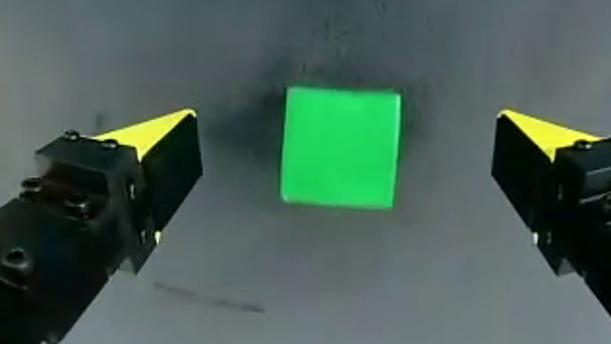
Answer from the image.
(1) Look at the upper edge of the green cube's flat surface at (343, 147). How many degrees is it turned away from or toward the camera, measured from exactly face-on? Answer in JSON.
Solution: {"direction": "toward", "degrees": 8}
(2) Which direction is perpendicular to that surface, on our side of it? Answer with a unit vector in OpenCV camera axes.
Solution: x=-0.06, y=0.19, z=-0.98
